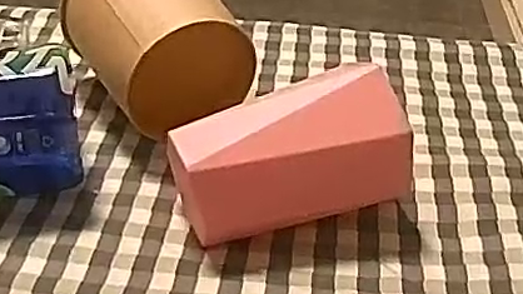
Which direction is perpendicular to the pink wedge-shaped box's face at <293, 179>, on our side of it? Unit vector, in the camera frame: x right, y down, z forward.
(0.23, 0.45, -0.86)
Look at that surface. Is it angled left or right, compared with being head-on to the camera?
right
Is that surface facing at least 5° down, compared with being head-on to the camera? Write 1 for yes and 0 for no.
1
